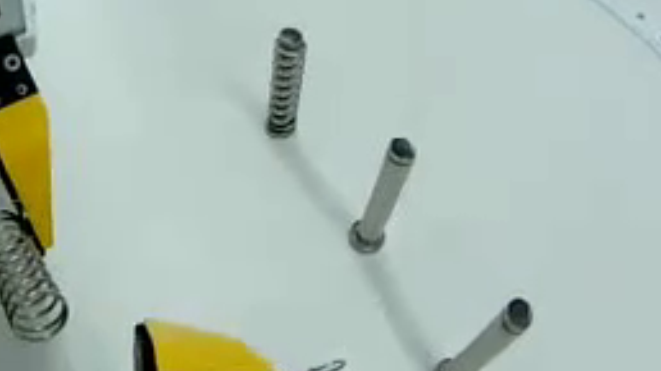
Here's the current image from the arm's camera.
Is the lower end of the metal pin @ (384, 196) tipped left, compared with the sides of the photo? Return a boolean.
True
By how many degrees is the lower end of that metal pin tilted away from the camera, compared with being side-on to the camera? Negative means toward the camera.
50
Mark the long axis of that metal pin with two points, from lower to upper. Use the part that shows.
(360, 252) and (406, 139)
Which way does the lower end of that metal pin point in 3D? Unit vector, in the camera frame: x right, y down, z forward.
[-0.18, 0.62, 0.76]
